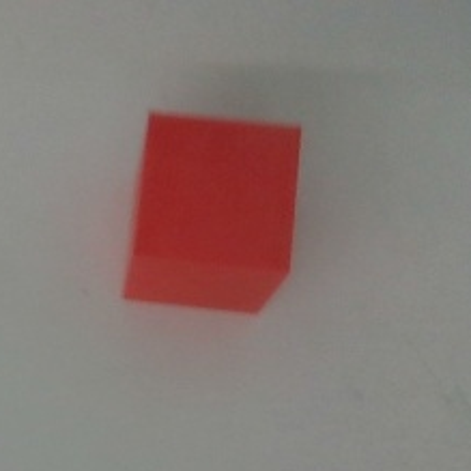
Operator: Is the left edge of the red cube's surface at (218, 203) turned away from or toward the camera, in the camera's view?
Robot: Toward.
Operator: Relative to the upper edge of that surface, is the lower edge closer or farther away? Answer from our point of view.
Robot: Closer.
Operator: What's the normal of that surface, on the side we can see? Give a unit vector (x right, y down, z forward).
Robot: x=0.18, y=-0.32, z=-0.93
